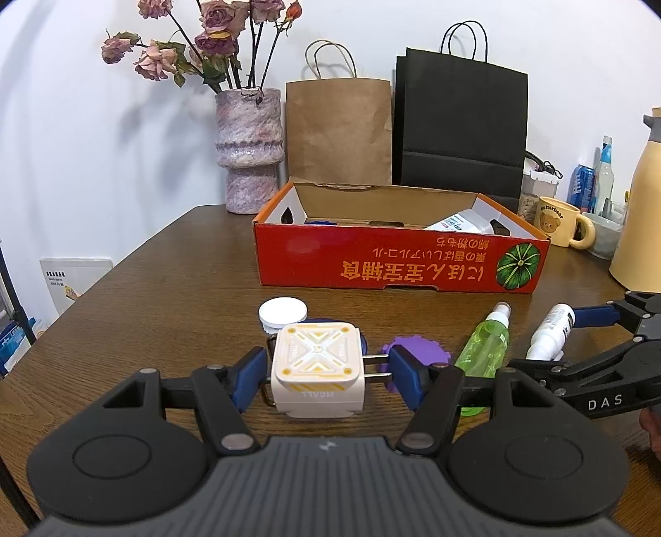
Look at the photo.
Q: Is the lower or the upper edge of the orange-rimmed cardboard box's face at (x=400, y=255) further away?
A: Lower
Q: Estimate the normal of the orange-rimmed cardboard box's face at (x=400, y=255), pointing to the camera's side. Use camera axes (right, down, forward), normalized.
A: [-0.04, 0.50, -0.86]
